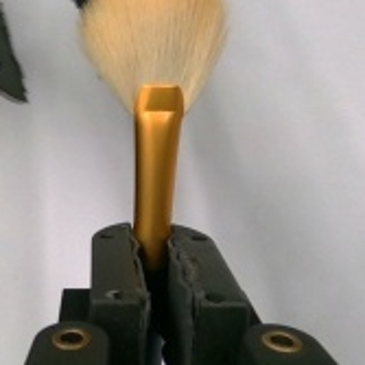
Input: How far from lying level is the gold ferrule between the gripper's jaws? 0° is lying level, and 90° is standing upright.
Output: 54°
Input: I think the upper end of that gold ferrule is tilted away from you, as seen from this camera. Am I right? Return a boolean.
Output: false
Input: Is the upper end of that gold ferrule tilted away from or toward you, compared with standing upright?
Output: away
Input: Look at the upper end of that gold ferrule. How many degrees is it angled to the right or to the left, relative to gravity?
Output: 5° right
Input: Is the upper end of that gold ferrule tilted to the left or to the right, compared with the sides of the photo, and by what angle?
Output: 2° right
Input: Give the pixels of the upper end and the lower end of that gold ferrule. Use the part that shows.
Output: (158, 86) and (153, 267)
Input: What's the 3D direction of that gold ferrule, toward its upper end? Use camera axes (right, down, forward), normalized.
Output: x=0.04, y=-0.95, z=-0.30
